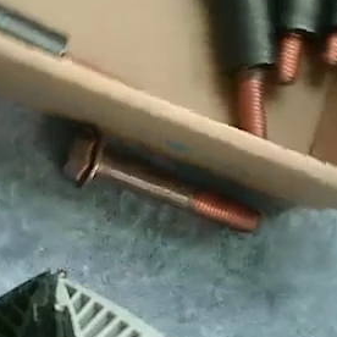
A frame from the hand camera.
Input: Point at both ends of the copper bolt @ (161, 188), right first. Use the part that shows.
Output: (258, 225) and (69, 152)
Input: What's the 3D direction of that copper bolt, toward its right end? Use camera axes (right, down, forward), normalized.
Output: x=0.87, y=0.36, z=0.34
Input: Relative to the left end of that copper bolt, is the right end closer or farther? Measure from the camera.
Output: Farther.
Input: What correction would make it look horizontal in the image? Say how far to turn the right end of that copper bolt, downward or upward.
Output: Turn it up by 21 degrees.
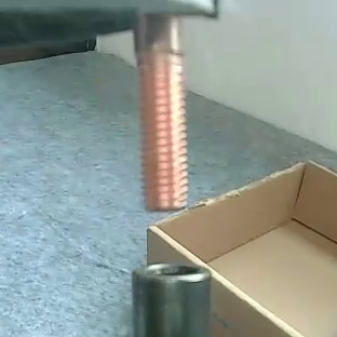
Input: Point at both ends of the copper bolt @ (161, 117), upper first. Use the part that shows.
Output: (158, 14) and (165, 210)
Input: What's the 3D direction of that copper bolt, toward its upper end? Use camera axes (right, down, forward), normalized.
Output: x=-0.03, y=-0.97, z=0.24
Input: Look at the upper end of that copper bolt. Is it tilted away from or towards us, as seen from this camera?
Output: Away.
